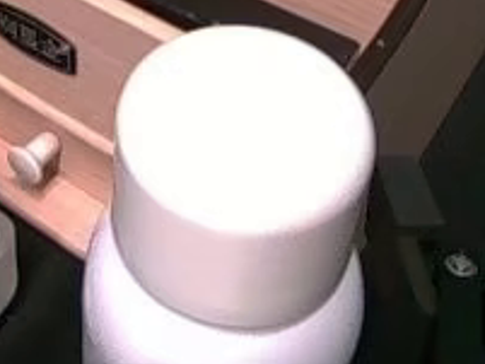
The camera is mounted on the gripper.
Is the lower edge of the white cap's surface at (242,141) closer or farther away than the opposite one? closer
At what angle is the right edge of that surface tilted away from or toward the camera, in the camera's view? 4° away from the camera
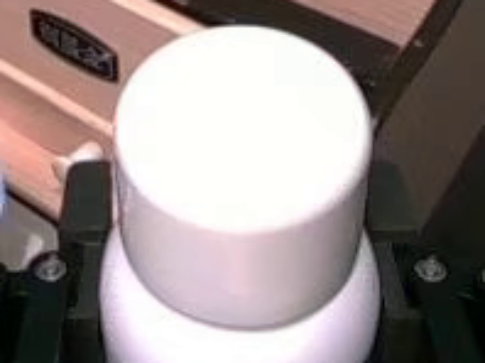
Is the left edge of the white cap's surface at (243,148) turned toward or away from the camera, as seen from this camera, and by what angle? 0°
